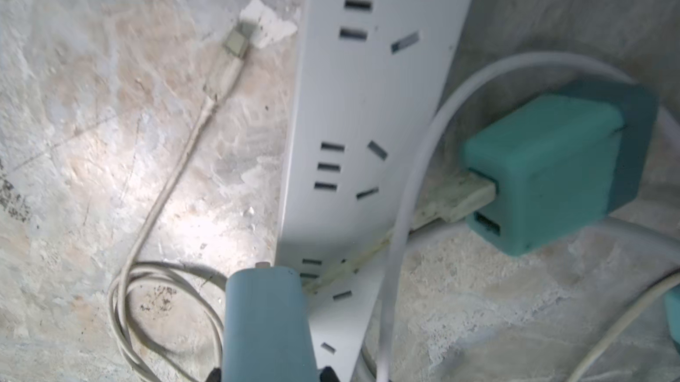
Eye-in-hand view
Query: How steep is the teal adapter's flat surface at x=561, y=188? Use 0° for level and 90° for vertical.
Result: 9°
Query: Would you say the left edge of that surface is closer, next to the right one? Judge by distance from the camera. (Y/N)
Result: Y
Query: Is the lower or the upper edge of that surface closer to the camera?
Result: upper
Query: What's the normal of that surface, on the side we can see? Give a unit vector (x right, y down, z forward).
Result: [0.28, 0.30, -0.91]
